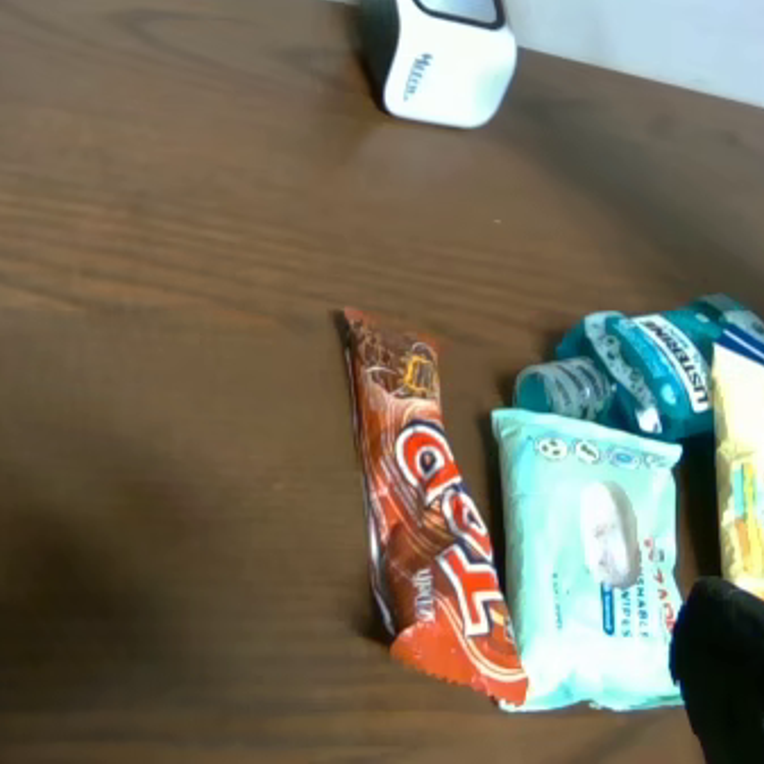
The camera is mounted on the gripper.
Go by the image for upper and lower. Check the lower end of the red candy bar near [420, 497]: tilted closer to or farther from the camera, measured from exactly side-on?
Closer.
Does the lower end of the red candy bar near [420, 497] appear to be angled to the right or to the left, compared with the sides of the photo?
Right.
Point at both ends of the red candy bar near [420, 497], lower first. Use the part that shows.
[461, 714] and [383, 302]
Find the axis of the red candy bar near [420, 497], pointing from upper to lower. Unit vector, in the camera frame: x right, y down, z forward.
[0.13, 0.77, -0.62]
